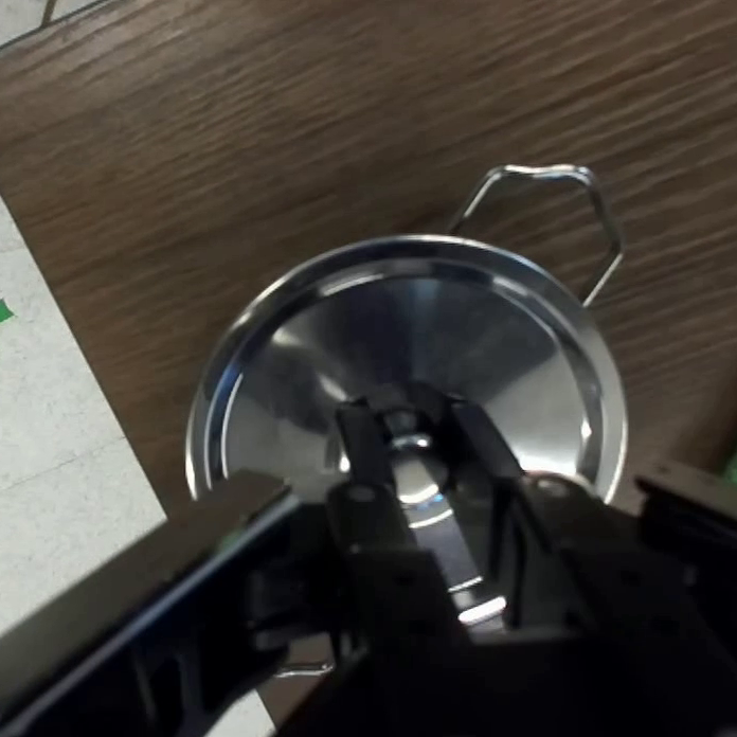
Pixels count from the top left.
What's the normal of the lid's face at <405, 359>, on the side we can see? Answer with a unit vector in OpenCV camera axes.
[0.05, 0.26, -0.97]
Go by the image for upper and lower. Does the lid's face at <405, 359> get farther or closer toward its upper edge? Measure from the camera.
Closer
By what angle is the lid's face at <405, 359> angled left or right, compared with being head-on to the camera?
Right by 6 degrees
